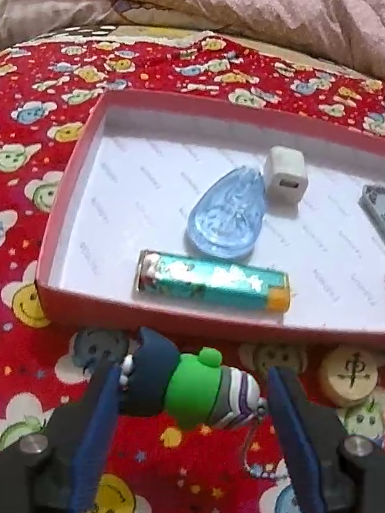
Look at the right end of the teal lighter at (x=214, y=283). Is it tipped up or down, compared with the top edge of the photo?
down
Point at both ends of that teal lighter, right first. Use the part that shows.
(x=290, y=299) and (x=137, y=268)
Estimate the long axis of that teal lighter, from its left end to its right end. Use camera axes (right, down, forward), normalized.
x=0.98, y=0.20, z=0.06
